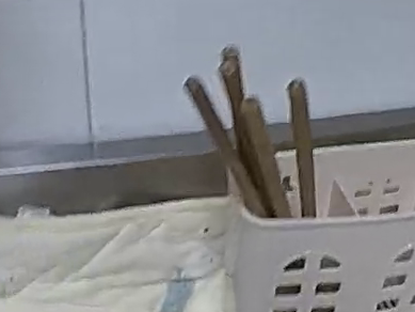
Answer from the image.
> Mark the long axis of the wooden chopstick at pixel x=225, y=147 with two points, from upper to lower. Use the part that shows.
x=189, y=77 and x=261, y=217
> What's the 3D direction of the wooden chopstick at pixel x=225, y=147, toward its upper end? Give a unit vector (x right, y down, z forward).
x=-0.35, y=-0.62, z=-0.70
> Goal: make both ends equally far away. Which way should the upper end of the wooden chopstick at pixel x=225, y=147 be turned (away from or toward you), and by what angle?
Turn it away from me by 46°
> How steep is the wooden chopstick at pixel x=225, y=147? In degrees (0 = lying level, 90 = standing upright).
63°
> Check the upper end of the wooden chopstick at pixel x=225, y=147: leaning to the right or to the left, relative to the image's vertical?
Left
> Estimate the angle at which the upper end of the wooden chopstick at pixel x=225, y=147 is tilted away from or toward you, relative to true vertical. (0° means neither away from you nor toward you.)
Toward by 17°
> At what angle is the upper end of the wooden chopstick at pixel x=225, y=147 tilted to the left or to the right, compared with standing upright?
Left by 22°
